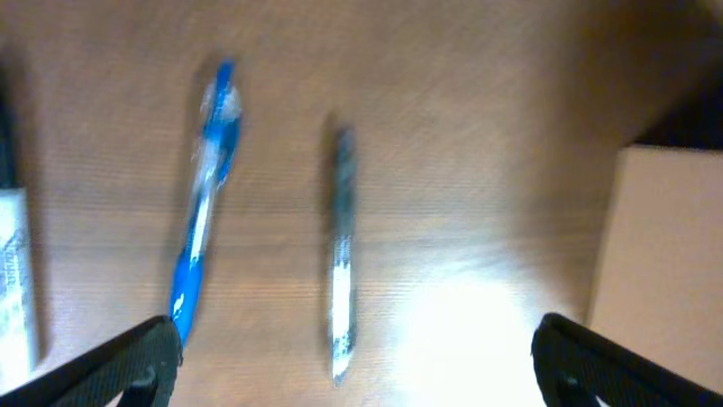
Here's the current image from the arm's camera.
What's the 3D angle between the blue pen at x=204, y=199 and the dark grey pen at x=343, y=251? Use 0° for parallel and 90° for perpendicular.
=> 15°.
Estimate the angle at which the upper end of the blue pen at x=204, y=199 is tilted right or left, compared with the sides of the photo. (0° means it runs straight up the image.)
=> Right by 12°.
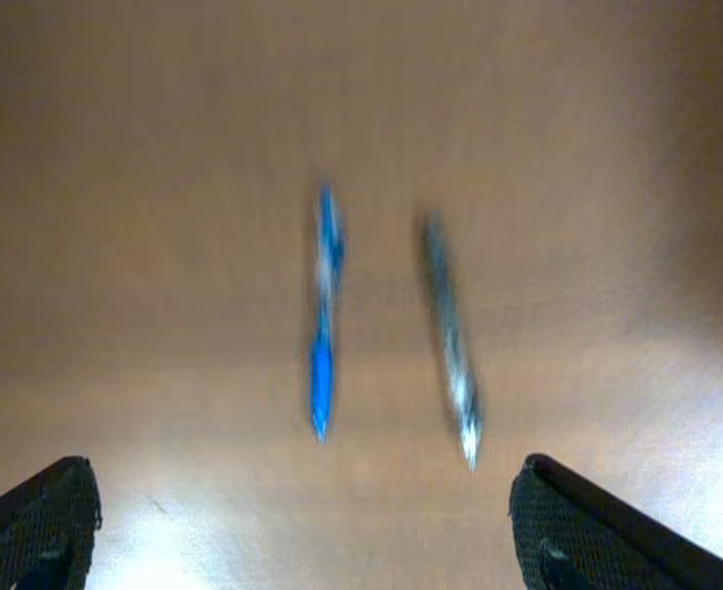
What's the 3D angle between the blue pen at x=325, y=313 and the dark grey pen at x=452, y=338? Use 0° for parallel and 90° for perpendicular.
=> 15°.
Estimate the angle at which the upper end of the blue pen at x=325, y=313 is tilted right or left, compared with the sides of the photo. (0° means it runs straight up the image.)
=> Right by 3°.
